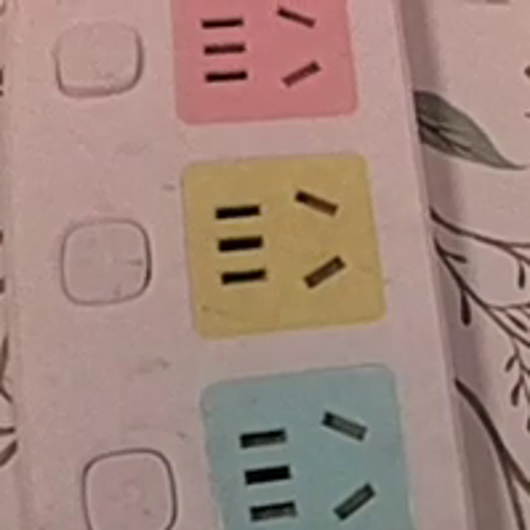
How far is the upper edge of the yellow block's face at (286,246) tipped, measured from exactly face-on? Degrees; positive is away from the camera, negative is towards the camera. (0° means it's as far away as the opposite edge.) 21
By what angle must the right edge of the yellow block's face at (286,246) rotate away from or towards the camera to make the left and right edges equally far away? Turn it 7° towards the camera
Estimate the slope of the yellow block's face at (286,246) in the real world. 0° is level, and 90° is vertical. 0°
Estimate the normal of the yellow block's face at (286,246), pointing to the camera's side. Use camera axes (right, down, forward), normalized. x=0.08, y=-0.34, z=-0.94
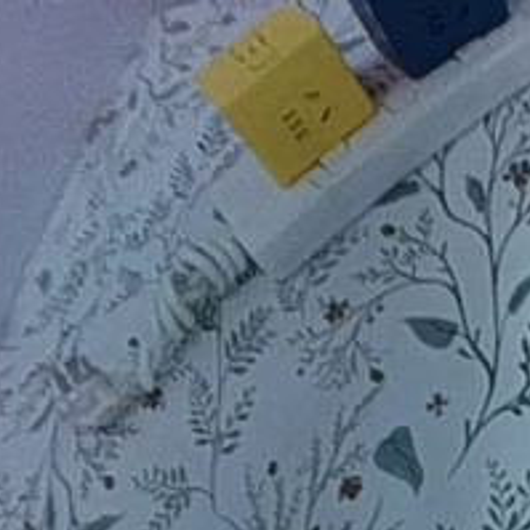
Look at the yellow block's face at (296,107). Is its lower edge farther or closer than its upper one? Farther
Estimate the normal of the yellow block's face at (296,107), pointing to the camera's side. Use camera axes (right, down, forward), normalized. x=0.36, y=0.45, z=-0.82
